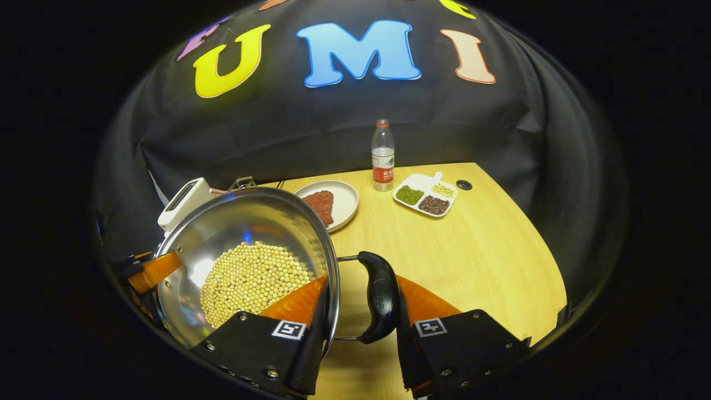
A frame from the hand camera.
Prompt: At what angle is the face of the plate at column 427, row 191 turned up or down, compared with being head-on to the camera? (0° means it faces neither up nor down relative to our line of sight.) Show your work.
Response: Normal (right, down, forward): (-0.18, -0.73, -0.66)
Result: 50 degrees up

